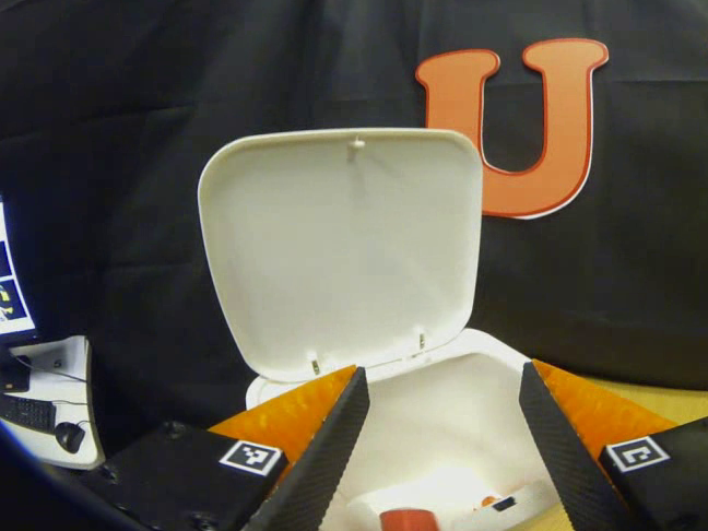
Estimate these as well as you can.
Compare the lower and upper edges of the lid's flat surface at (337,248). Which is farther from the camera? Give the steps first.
Normal (right, down, forward): (0.34, 0.36, -0.87)
Result: lower
